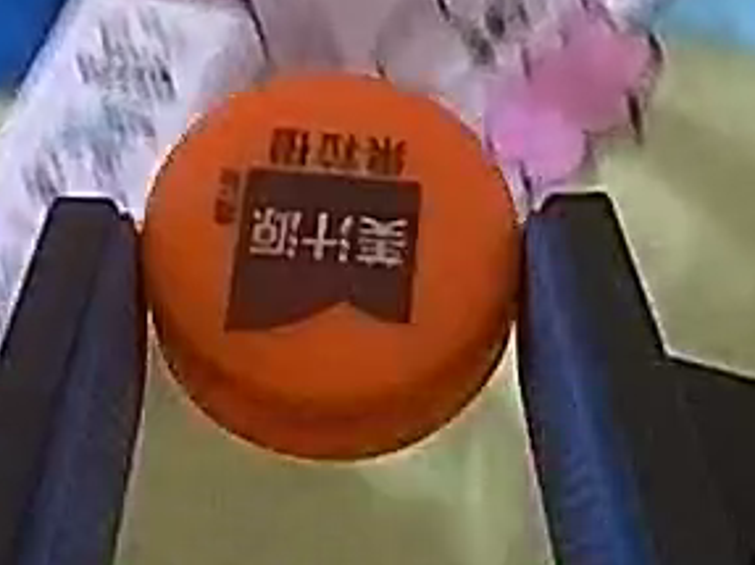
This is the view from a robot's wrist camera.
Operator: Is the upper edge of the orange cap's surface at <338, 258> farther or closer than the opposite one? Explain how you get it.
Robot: Normal (right, down, forward): [-0.04, -0.29, -0.96]
Result: Farther.
